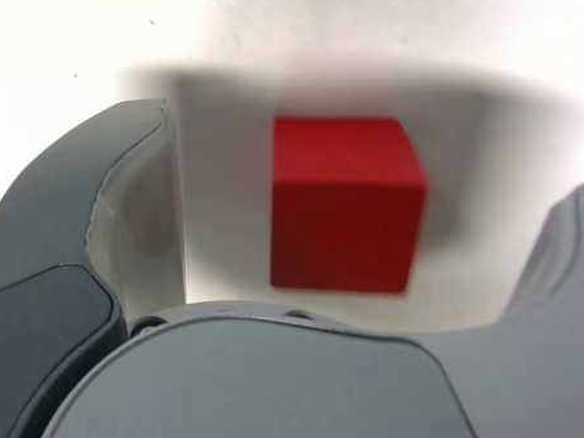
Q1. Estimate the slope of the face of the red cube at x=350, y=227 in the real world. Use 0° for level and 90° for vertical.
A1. 5 deg

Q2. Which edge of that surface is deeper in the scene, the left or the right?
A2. Right

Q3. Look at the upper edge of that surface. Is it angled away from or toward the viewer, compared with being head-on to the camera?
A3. Toward

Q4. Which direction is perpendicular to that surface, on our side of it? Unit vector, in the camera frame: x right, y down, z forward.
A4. [0.09, 0.57, -0.81]

